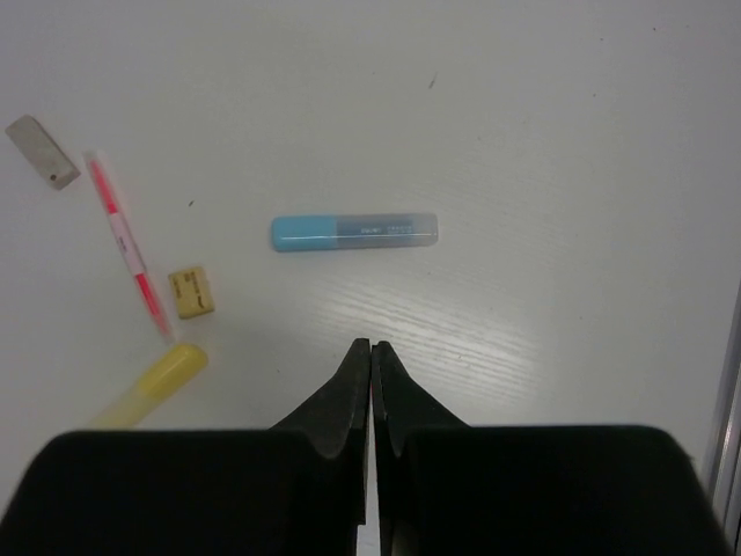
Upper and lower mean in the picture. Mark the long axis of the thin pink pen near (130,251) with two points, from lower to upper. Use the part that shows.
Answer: (169,341) and (88,152)
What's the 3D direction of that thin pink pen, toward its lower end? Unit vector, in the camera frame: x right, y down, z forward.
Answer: x=0.43, y=0.89, z=-0.11
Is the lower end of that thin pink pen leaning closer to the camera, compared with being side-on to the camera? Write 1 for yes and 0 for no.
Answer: 1
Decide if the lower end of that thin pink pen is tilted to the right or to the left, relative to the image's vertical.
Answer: To the right
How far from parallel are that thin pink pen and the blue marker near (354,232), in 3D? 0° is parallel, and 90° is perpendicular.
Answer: 69 degrees
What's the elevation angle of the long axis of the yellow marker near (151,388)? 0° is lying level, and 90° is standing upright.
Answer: 7 degrees
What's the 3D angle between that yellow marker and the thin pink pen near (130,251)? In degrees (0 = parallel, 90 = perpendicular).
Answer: 75 degrees
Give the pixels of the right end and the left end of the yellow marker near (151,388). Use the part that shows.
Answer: (199,347) and (98,435)
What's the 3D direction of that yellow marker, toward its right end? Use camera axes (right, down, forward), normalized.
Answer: x=0.76, y=-0.65, z=-0.01
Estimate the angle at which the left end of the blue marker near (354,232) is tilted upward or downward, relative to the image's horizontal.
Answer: 2 degrees downward
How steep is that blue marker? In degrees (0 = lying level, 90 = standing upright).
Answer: 6 degrees
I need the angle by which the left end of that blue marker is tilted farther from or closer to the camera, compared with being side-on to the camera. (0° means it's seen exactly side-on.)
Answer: 6 degrees closer to the camera
